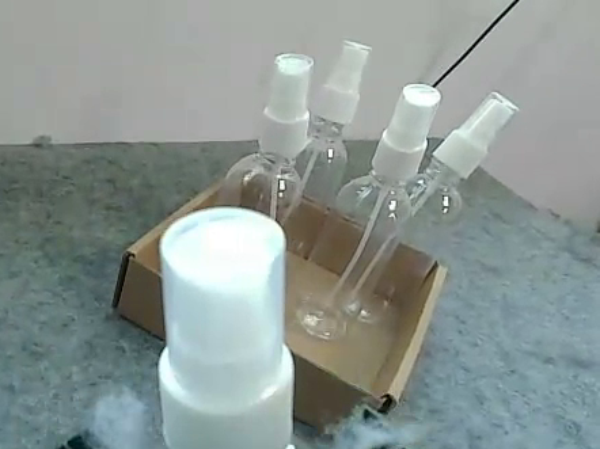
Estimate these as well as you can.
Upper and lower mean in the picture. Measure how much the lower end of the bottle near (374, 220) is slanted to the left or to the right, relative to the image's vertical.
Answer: left by 20°
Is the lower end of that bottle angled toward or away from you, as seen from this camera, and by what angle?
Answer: away by 42°
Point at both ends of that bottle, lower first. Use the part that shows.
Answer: (331, 342) and (423, 84)
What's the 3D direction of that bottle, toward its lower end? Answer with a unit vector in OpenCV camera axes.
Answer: x=-0.15, y=0.73, z=0.67
